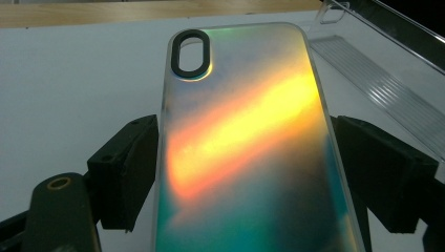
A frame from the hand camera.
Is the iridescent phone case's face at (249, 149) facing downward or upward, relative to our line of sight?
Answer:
upward
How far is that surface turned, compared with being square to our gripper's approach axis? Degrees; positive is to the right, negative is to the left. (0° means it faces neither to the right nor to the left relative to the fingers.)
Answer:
0
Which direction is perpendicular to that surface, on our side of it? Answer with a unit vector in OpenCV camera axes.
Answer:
[0.00, -0.39, -0.92]
